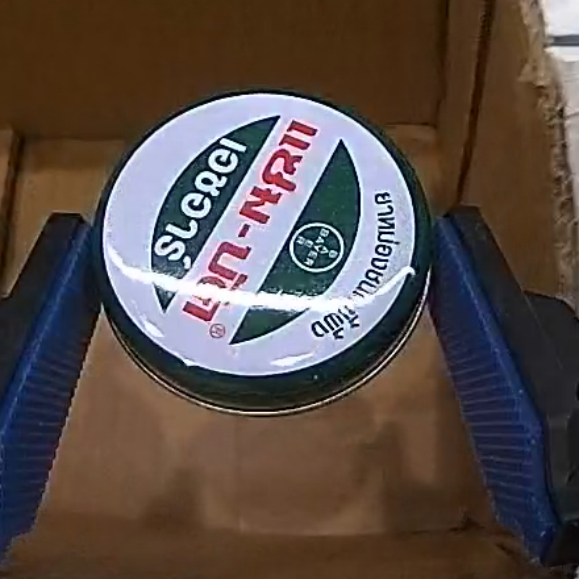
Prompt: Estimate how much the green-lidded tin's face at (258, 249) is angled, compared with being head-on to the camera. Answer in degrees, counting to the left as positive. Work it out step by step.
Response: Normal (right, down, forward): [-0.01, -0.36, -0.93]
Result: 3

